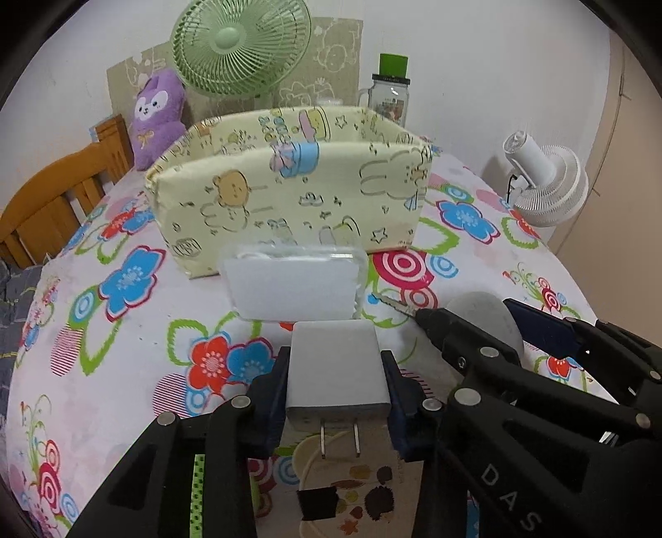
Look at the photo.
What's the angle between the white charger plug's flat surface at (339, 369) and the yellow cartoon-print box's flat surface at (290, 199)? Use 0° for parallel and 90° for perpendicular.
76 degrees
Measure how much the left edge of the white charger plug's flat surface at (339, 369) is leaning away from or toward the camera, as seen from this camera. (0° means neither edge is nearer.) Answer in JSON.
{"direction": "toward", "degrees": 1}
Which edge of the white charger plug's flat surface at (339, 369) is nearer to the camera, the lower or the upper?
The lower edge
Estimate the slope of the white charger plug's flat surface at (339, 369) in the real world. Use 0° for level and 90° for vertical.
14 degrees
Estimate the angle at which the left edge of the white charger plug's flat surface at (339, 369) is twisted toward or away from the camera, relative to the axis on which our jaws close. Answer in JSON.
{"direction": "away", "degrees": 1}
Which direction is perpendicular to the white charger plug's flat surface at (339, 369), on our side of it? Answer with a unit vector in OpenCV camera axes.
[-0.01, -0.84, -0.54]
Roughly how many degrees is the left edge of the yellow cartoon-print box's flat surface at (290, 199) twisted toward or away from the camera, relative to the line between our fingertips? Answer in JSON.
{"direction": "toward", "degrees": 14}
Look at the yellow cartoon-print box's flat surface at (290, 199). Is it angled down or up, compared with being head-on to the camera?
Down
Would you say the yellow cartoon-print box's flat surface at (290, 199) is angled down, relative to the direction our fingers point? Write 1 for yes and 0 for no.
1
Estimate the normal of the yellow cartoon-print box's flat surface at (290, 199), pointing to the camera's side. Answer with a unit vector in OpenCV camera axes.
[0.24, 0.71, -0.66]
